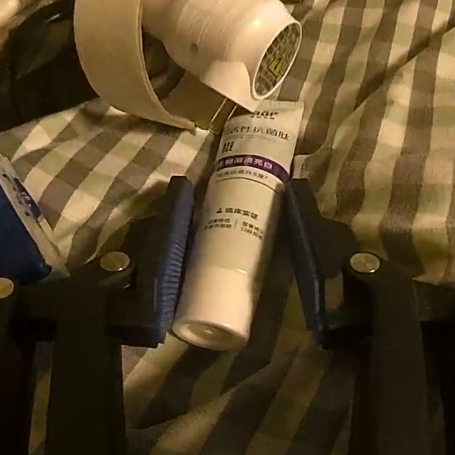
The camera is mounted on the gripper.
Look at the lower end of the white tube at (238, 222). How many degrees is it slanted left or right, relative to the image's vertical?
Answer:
Left by 14°.
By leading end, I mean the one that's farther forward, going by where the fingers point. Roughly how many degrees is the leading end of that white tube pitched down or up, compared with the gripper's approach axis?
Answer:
Up by 26°.
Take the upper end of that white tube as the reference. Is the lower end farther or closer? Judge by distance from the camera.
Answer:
Closer.
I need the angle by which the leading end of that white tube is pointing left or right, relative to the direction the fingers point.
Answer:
Right by 13°.
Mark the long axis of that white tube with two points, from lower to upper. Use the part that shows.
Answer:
(206, 348) and (268, 94)
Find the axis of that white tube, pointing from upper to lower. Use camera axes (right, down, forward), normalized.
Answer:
(-0.22, 0.86, -0.46)
